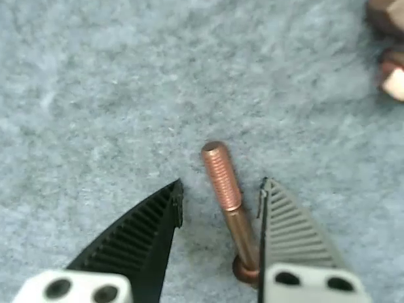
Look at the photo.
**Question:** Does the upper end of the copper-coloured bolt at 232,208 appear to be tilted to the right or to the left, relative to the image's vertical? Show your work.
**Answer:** Ends: upper 212,141; lower 255,284
Result: left

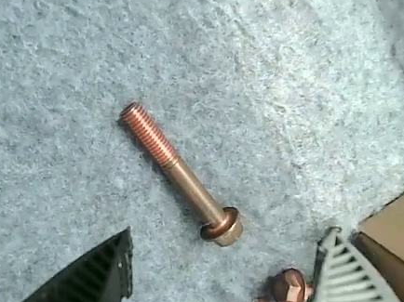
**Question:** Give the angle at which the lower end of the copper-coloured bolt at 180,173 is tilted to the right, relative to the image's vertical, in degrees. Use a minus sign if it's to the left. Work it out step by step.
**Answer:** Ends: lower 234,242; upper 127,106
Result: 38

